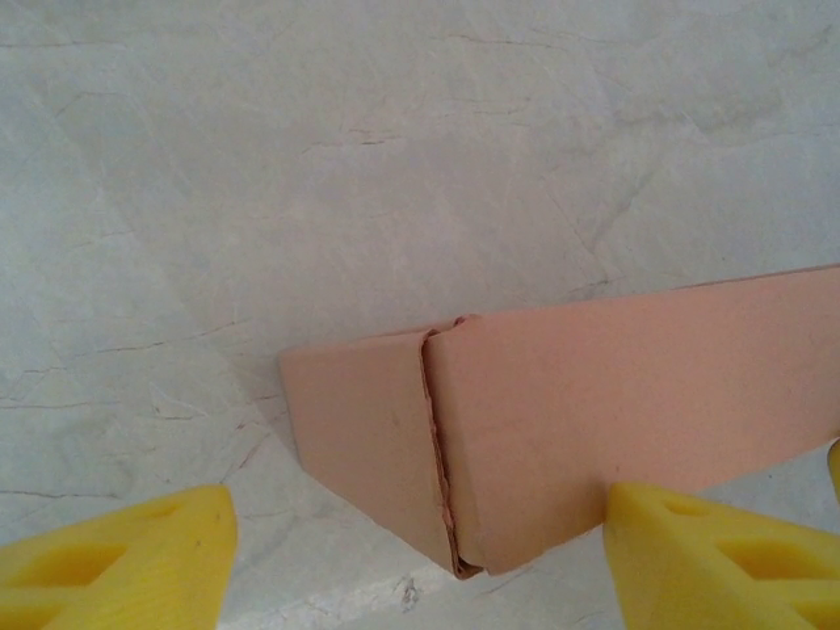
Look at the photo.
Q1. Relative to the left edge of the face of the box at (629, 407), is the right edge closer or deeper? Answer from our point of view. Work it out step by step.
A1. Normal (right, down, forward): [0.44, -0.07, -0.89]
Result: deeper

